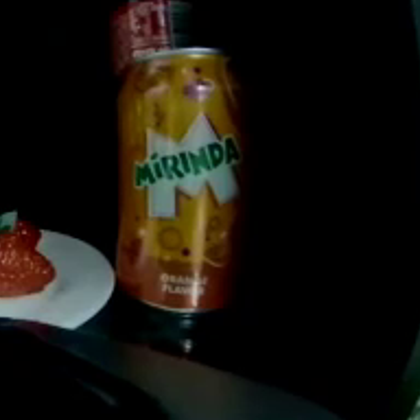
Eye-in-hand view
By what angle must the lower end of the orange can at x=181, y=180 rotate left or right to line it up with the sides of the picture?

Turn it 3° right.

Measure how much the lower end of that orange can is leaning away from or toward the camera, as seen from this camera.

7° away.

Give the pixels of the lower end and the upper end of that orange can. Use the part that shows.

x=167, y=310 and x=181, y=49

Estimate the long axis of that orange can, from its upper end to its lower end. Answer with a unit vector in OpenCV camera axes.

(-0.09, 0.98, 0.19)

